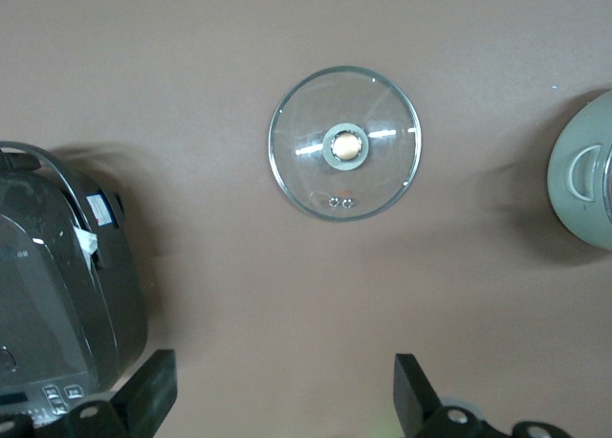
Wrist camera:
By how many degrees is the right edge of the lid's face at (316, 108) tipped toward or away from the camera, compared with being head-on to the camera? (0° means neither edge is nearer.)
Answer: 0 degrees
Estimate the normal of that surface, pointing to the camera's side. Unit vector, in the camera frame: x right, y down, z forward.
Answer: (-0.03, 0.15, -0.99)
